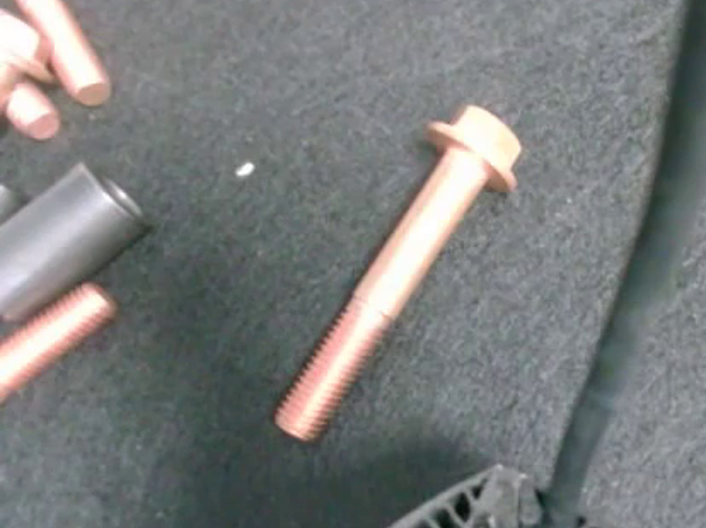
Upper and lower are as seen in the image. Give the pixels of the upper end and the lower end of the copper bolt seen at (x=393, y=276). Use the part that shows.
(x=497, y=119) and (x=288, y=434)
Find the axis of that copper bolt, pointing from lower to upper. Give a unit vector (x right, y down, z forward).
[0.55, -0.83, 0.08]
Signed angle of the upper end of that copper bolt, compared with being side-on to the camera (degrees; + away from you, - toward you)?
5
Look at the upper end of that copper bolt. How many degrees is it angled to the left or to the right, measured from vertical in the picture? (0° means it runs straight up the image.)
Right by 34 degrees
